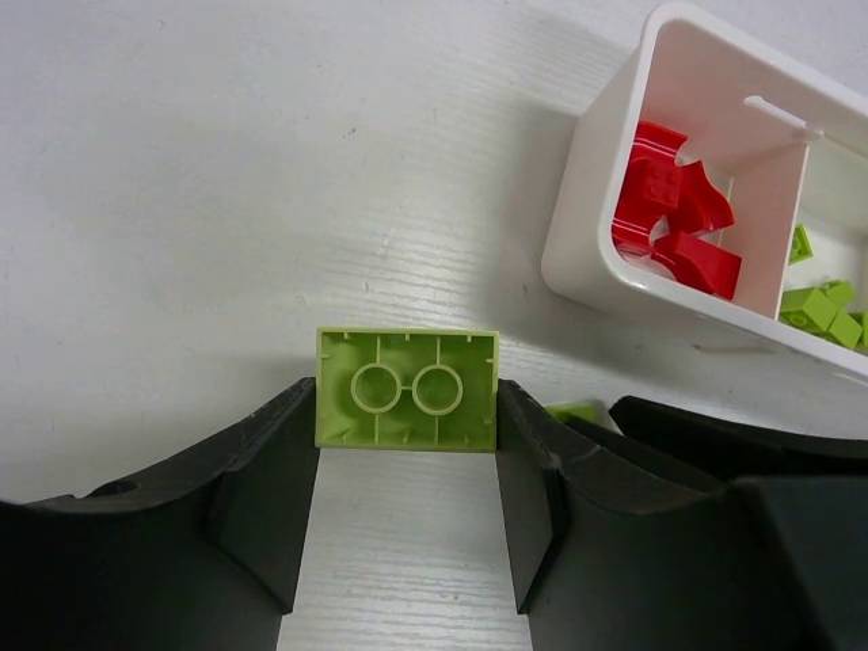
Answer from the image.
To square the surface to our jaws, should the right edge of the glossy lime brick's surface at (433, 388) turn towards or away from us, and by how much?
Turn it towards us by 2 degrees
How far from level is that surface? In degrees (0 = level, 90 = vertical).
14 degrees
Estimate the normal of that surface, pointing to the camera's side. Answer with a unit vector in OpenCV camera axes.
[0.02, -0.05, -1.00]
